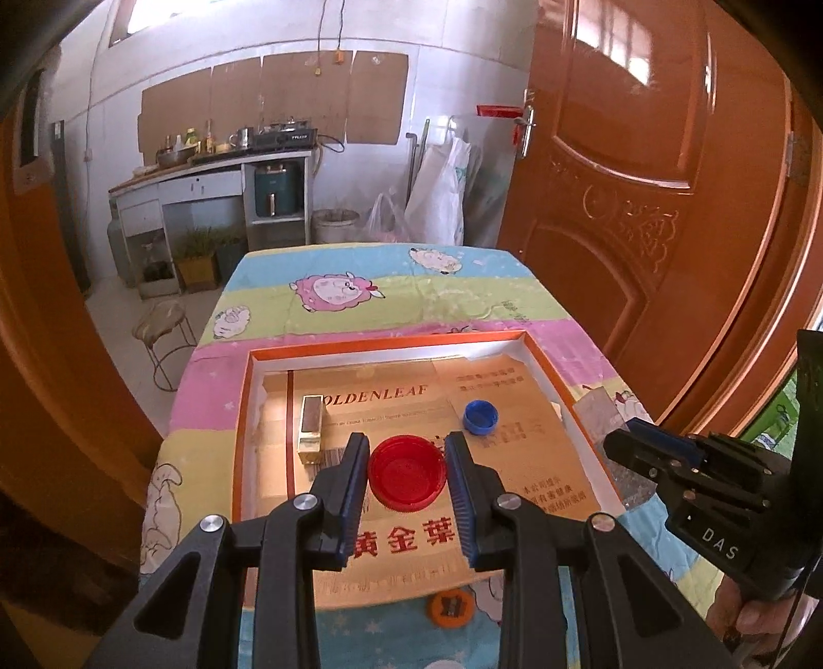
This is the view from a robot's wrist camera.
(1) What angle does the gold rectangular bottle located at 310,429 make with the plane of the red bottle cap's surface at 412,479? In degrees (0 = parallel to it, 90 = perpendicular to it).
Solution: 31°.
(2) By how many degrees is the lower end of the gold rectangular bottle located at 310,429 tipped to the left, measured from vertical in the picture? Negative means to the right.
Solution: 4
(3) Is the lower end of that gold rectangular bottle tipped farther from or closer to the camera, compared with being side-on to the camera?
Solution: Closer to the camera.
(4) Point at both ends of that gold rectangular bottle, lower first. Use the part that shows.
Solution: 308,464 and 313,394
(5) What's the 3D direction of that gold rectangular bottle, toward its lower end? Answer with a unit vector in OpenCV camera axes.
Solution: [0.15, 0.60, -0.79]
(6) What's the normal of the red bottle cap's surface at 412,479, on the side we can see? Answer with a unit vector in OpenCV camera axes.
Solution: [0.12, -0.37, -0.92]
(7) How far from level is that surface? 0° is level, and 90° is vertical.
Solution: 30°.
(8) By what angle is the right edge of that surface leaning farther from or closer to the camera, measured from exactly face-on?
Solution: Farther from the camera by 7°.
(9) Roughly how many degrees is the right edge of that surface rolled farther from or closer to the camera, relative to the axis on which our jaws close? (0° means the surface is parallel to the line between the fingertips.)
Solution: Farther from the camera by 5°.
